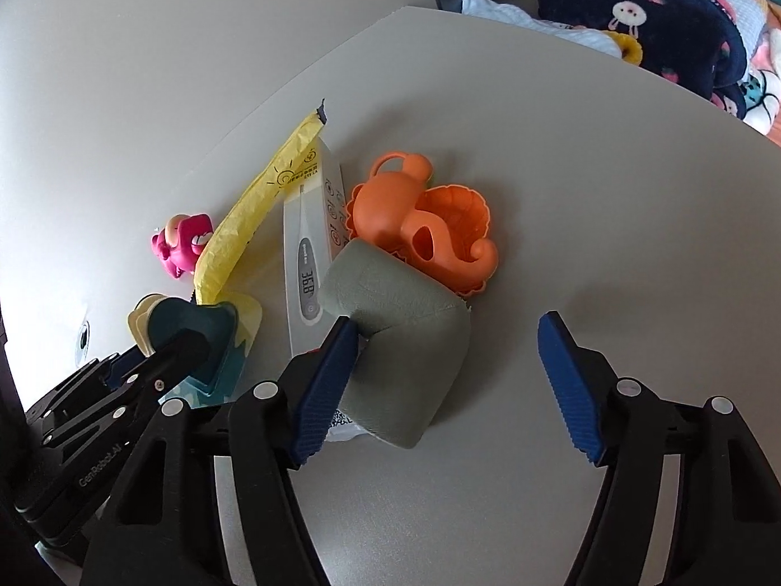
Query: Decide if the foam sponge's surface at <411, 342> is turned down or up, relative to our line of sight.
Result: Up
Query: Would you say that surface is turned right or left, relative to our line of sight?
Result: Left
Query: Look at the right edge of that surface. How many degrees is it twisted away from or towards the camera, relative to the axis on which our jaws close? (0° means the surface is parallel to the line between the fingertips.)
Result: 9° towards the camera
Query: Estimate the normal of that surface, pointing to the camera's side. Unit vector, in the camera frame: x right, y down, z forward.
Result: [-0.31, -0.31, -0.90]
